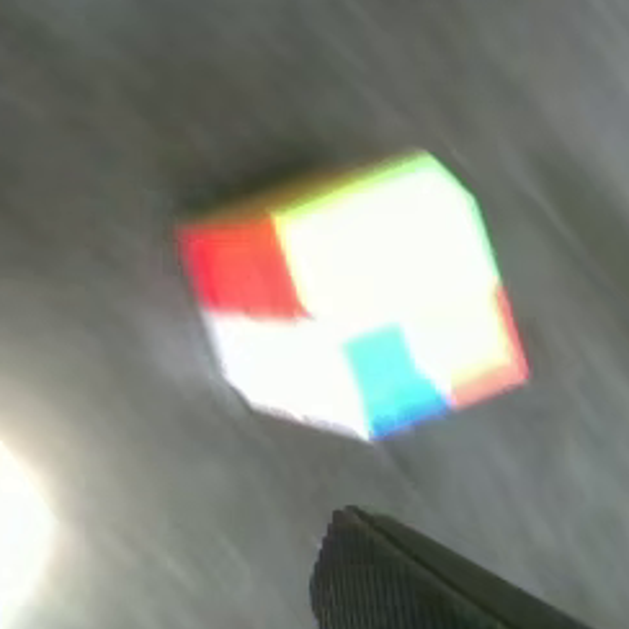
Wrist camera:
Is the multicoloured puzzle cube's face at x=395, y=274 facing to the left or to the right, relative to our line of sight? Right.
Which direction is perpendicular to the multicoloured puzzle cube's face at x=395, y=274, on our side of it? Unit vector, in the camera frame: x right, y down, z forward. x=0.56, y=0.06, z=-0.82
